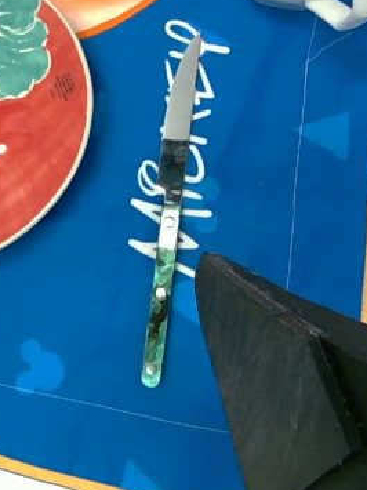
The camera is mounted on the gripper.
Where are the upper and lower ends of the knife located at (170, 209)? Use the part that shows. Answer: (187, 33) and (151, 388)
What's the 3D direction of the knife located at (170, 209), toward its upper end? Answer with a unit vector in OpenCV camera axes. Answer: (0.10, -0.99, 0.10)
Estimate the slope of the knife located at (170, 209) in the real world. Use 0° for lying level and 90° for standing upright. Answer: 1 degree.
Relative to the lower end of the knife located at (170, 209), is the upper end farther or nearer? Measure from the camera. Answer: Farther.
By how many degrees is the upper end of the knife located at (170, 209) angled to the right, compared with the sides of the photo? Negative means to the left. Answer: 6
